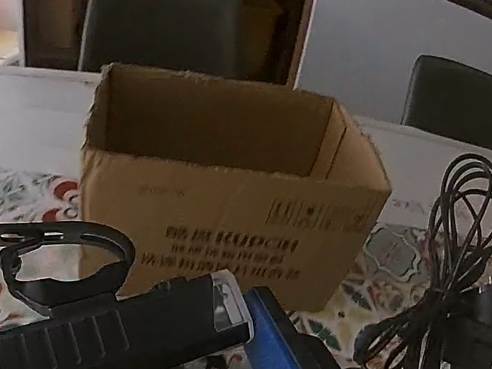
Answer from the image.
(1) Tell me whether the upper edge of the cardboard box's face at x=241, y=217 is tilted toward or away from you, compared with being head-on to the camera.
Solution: Toward
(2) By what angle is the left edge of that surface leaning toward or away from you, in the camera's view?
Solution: Toward by 8°
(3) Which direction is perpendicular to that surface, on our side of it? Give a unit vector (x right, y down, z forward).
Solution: x=0.11, y=0.63, z=-0.77
